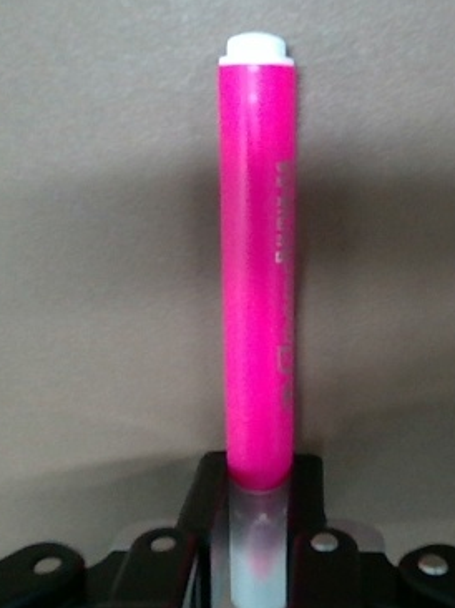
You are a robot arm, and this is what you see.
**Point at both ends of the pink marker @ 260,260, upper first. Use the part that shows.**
258,33 and 261,489

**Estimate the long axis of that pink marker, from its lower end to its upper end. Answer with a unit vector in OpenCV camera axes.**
[-0.02, -0.94, -0.35]

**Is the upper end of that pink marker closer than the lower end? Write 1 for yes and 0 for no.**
1

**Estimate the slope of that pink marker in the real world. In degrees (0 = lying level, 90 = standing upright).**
2 deg.

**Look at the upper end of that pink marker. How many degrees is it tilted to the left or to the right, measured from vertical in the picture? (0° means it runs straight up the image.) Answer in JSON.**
{"direction": "none", "degrees": 0}

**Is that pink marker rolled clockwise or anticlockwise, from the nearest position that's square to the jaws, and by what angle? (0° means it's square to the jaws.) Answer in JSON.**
{"direction": "clockwise", "degrees": 2}

